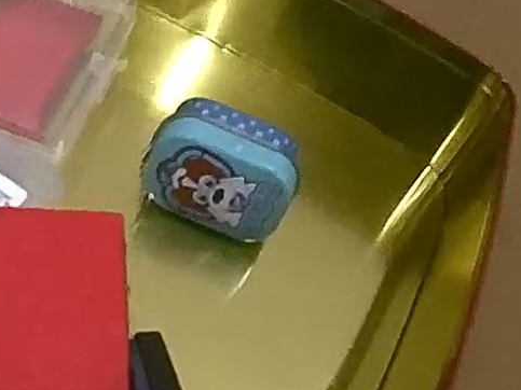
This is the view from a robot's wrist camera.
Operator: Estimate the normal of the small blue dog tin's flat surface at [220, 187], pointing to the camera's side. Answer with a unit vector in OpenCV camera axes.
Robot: (-0.18, 0.62, -0.76)
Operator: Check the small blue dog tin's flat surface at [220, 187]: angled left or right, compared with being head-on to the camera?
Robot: Left
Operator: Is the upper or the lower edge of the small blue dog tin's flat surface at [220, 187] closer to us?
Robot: Upper
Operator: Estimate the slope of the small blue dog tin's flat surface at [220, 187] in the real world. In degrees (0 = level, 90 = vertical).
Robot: 76°
